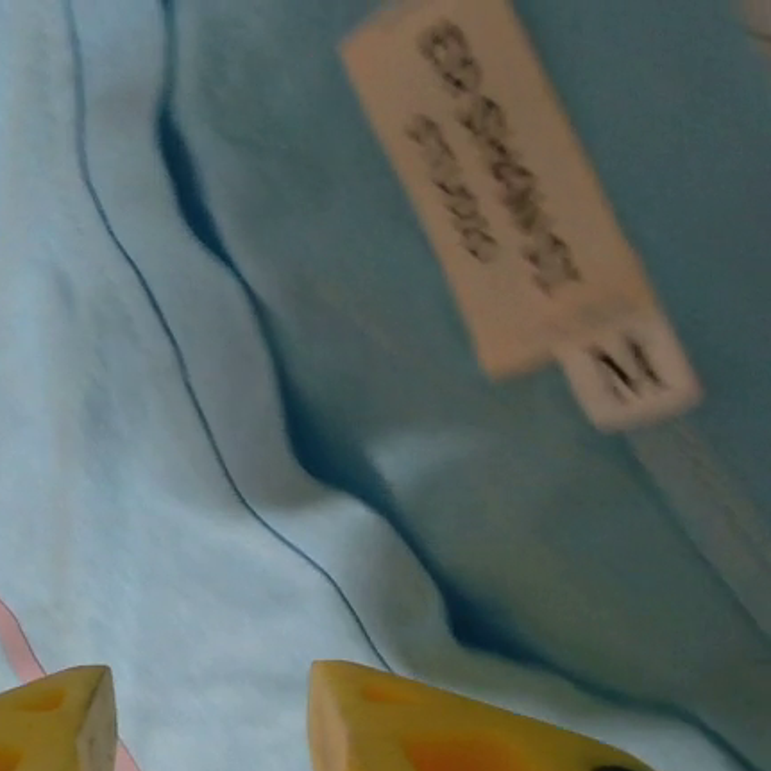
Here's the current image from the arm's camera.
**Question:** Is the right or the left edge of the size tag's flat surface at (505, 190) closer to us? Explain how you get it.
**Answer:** Normal (right, down, forward): [-0.35, 0.30, -0.89]
Result: right

